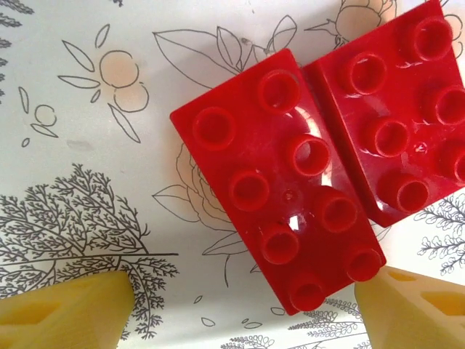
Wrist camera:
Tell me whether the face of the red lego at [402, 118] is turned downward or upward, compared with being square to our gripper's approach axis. Up.
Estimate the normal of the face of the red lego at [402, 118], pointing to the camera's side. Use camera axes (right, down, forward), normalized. [0.04, 0.25, -0.97]
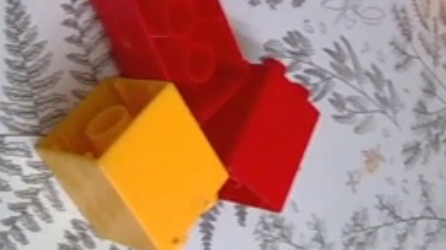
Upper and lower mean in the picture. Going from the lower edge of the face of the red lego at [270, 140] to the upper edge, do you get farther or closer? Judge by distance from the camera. Closer.
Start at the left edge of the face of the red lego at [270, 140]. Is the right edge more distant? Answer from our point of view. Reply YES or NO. YES
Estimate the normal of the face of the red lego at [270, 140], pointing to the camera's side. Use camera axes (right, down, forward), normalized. [0.71, 0.09, -0.70]
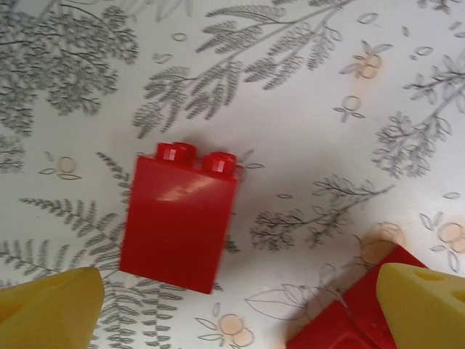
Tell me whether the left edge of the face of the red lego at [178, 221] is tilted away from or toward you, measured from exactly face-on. Away.
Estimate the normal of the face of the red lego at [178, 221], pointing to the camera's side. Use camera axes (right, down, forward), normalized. [-0.10, 0.16, -0.98]
